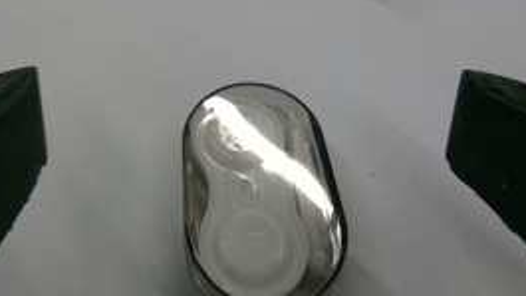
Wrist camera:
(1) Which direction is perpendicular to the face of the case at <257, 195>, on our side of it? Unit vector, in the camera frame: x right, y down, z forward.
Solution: x=0.02, y=-0.39, z=-0.92
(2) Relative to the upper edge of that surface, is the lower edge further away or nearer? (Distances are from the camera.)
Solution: nearer
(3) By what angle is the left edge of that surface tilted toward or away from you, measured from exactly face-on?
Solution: toward by 1 deg
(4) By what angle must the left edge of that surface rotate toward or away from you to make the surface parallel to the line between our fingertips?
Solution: turn it toward me by 6 deg
